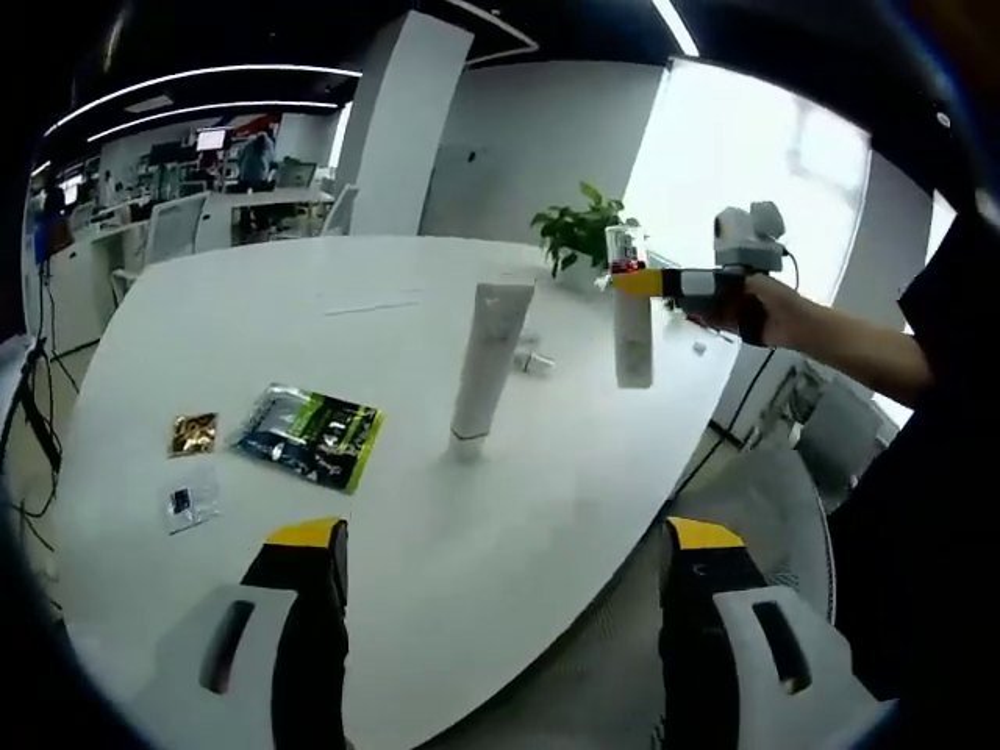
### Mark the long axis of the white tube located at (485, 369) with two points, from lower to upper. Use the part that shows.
(463, 459) and (508, 280)

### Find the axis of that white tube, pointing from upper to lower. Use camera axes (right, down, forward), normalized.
x=-0.23, y=0.84, z=0.49

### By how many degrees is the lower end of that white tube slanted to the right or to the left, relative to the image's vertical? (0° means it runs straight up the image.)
14 deg left.

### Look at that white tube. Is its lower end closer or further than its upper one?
Further.

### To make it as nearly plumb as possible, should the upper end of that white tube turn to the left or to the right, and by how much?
Turn it 1 deg right.

